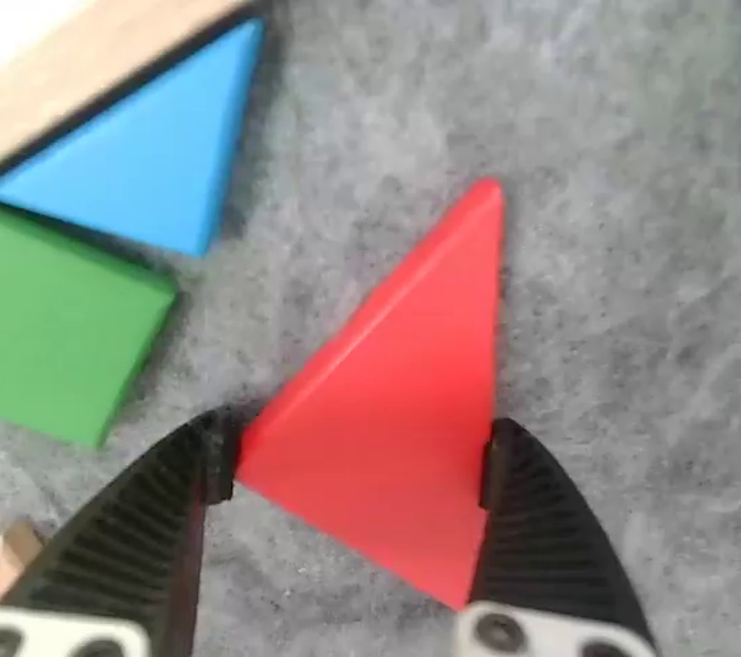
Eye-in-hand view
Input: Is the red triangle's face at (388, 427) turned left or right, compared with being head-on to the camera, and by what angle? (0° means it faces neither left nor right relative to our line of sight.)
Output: 10 deg right
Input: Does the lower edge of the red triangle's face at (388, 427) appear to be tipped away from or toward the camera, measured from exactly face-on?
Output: Away
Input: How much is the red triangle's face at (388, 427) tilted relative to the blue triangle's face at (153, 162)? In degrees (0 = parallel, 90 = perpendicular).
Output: 5 deg
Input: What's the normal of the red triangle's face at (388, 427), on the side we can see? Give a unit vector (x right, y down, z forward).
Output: (0.12, 0.46, -0.88)
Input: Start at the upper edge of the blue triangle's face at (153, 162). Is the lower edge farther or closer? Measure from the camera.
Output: Farther
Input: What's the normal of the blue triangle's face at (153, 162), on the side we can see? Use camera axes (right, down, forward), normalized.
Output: (0.05, 0.43, -0.90)
